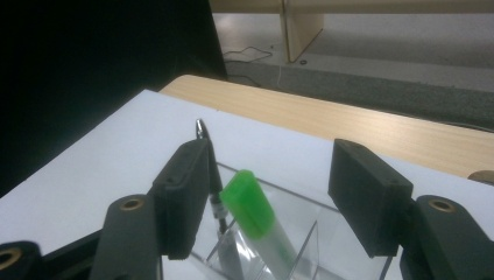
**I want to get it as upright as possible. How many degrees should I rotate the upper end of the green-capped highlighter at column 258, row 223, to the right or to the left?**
turn it 9 degrees right

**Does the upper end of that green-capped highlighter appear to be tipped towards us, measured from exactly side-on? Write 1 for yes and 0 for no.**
1

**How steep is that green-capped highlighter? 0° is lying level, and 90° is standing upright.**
72 degrees

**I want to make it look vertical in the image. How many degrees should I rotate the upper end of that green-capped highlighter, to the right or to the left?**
turn it 31 degrees right

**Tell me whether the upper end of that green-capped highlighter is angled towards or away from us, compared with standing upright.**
away

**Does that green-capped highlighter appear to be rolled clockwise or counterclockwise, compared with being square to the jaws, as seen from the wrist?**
CCW

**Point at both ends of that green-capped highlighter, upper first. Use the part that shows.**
column 231, row 176 and column 290, row 276

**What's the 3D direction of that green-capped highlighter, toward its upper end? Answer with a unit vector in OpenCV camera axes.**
(-0.40, -0.79, -0.46)

